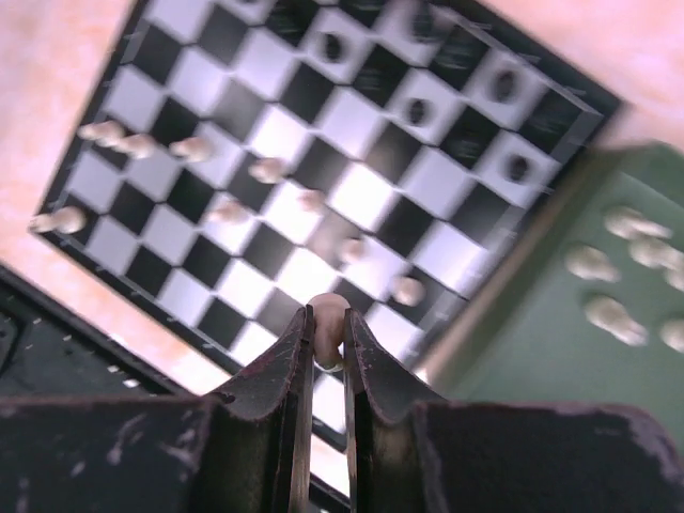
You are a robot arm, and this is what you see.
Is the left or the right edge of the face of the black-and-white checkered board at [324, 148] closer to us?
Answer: right
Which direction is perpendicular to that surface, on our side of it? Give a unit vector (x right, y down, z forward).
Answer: [-0.15, 0.19, -0.97]
